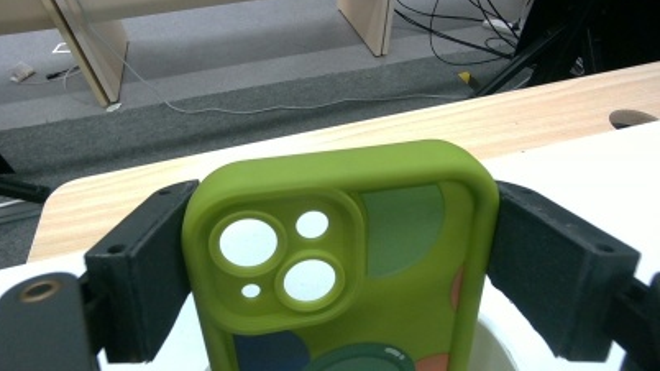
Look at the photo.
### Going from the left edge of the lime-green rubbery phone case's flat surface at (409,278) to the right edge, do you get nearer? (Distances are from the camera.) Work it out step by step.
Normal (right, down, forward): (0.16, 0.38, -0.91)
Result: Nope

